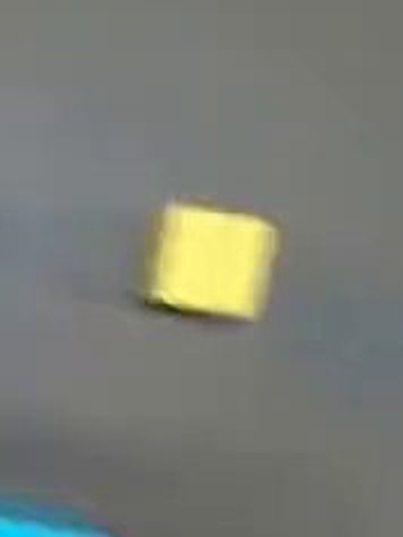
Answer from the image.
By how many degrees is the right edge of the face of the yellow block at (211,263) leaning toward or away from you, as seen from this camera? away from me by 17°
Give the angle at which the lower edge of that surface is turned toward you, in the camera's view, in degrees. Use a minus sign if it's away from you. 2
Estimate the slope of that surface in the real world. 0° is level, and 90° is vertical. 1°
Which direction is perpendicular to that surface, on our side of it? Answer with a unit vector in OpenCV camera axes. [0.29, -0.02, -0.96]
